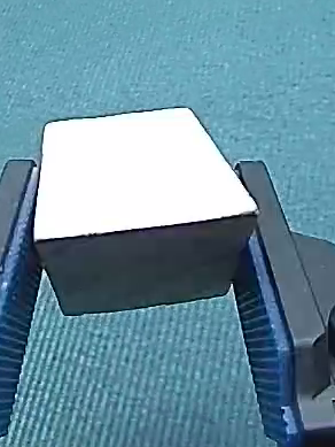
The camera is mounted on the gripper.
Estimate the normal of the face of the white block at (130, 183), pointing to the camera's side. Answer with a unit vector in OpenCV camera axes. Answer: [-0.07, -0.85, -0.52]
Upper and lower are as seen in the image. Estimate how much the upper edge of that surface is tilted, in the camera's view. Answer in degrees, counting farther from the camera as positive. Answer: 62
